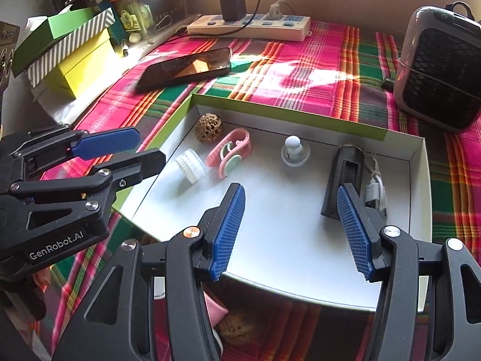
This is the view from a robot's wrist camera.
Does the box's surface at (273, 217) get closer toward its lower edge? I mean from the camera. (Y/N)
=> Y
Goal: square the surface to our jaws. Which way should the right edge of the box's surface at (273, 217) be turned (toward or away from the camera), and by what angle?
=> turn it away from the camera by 1 degree
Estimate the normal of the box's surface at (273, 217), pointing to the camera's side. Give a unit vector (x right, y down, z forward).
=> x=-0.19, y=-0.48, z=-0.85
